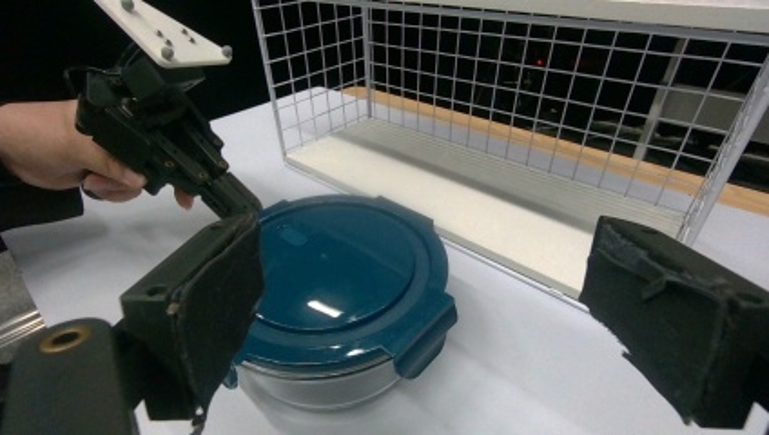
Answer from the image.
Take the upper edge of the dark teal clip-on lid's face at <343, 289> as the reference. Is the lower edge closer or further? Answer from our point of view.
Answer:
closer
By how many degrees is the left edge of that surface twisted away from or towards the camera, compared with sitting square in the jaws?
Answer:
away from the camera by 1°
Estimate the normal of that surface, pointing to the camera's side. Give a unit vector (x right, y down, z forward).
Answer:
x=0.00, y=-0.80, z=-0.60
